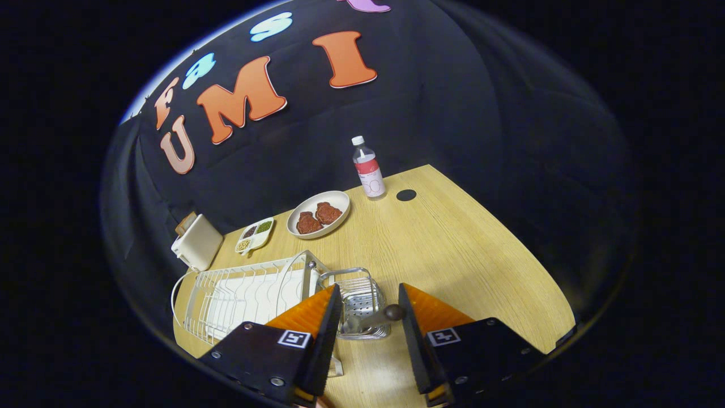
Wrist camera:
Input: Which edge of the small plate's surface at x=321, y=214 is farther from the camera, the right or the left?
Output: the left edge
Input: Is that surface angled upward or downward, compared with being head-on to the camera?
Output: upward
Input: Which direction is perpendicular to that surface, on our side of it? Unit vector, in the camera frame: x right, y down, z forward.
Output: (-0.33, -0.75, -0.57)
